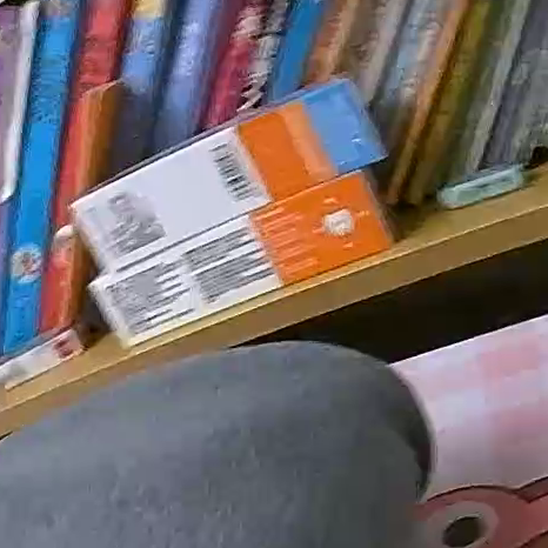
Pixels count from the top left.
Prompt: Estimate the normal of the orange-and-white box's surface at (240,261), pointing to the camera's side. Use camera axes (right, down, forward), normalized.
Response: x=-0.13, y=0.30, z=-0.94

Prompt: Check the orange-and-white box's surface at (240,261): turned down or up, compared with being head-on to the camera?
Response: down

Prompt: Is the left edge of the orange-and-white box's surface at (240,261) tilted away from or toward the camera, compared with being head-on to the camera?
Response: away

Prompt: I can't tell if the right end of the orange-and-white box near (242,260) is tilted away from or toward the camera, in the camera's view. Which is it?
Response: toward

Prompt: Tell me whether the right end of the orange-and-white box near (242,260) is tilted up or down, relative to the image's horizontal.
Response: up

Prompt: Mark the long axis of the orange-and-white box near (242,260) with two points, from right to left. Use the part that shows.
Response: (381,204) and (104,321)

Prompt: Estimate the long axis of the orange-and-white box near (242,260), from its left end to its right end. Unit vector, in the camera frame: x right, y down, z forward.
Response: x=0.89, y=-0.38, z=-0.24

